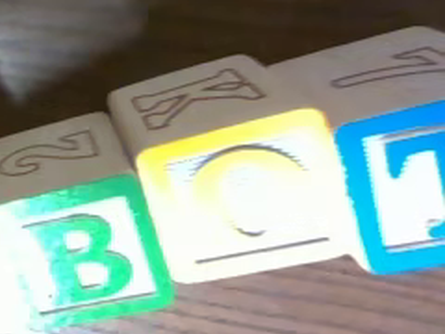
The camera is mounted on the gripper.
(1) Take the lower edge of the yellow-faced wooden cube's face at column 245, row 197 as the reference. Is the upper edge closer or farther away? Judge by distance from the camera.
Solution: Closer
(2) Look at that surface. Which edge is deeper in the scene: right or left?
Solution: Right
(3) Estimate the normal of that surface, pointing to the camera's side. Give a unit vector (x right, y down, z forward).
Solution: (0.29, 0.42, -0.86)
